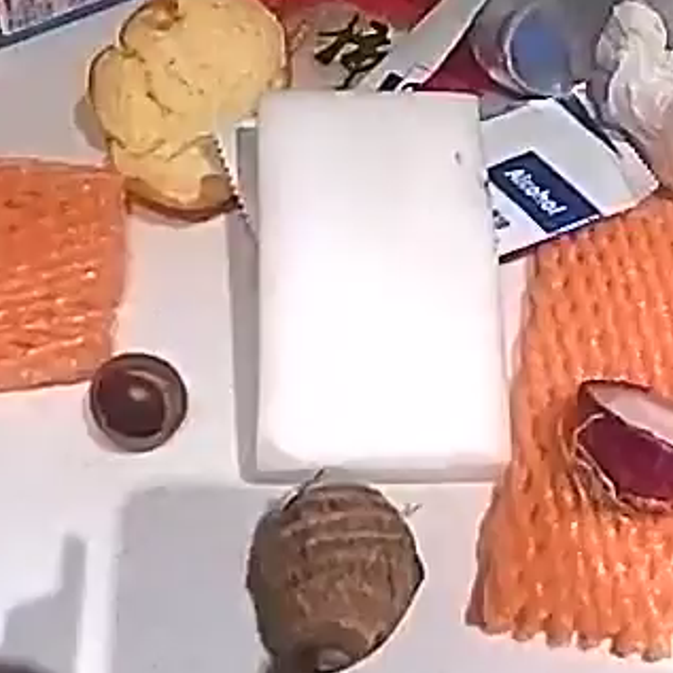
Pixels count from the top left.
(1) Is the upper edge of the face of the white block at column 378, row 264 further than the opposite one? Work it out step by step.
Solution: Normal (right, down, forward): (0.03, -0.35, -0.94)
Result: yep
